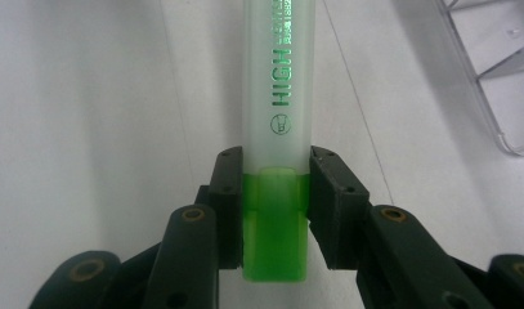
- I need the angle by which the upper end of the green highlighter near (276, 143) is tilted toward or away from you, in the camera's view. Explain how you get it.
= Ends: upper (282, 0); lower (269, 282)
Axis, lower to upper (right, down, forward): x=0.04, y=-1.00, z=-0.08
Result: 3 deg toward
